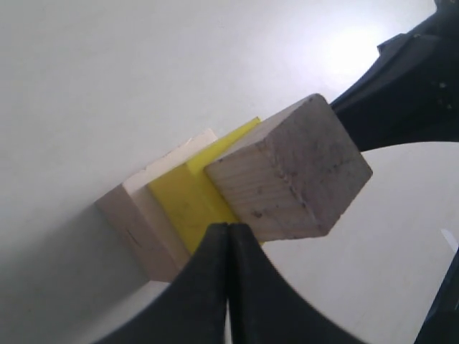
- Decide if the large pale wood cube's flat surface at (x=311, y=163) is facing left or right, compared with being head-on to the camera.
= right
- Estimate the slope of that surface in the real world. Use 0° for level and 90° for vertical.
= 1°
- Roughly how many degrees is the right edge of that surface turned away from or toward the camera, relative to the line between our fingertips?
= 29° away
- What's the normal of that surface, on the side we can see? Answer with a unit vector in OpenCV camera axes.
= x=0.49, y=-0.21, z=-0.84
